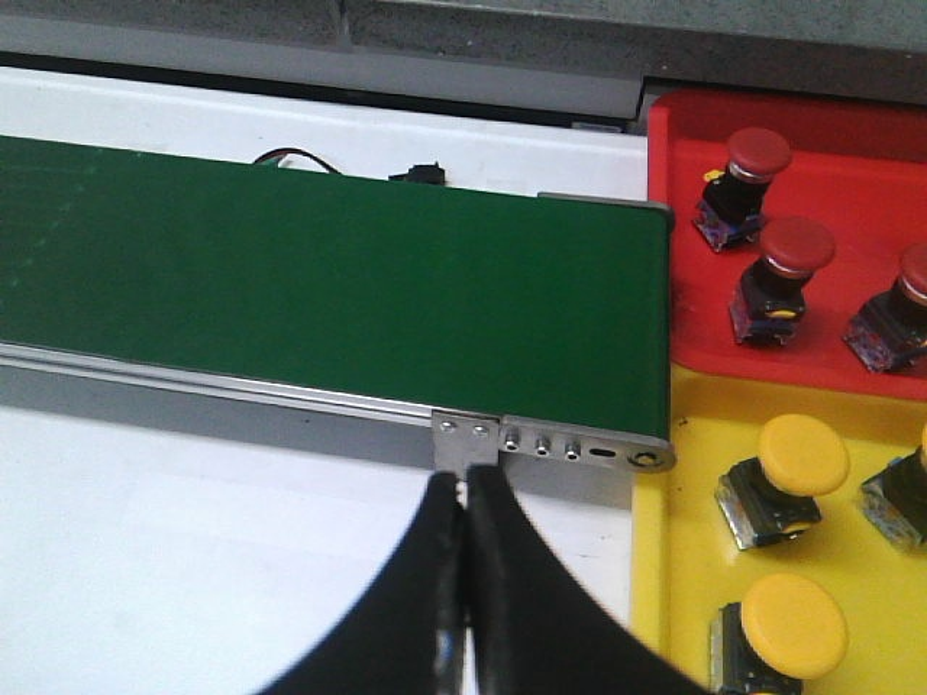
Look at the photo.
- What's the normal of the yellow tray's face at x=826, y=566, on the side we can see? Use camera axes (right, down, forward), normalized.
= (-0.01, -0.57, -0.82)
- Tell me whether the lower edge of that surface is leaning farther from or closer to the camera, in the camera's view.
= Closer
